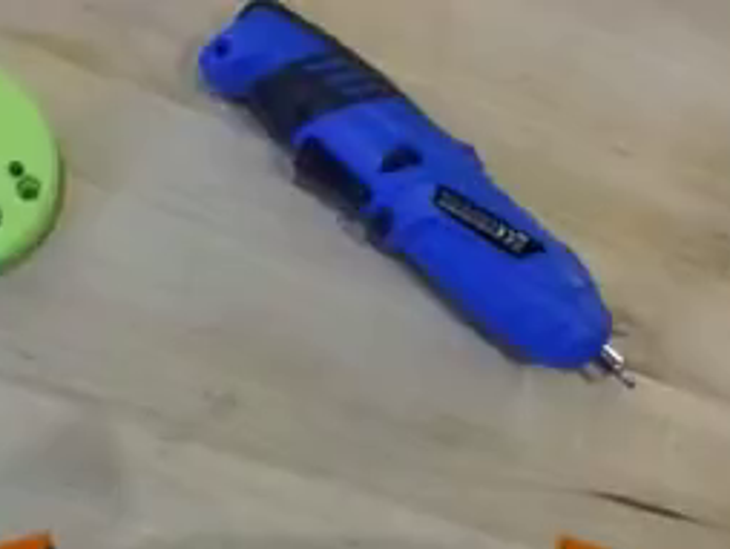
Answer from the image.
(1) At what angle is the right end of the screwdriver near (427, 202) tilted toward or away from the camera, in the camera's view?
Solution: 1° away
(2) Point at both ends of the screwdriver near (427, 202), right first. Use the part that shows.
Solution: (617, 383) and (228, 14)
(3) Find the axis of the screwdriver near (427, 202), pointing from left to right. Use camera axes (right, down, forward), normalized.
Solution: [0.74, 0.68, 0.02]
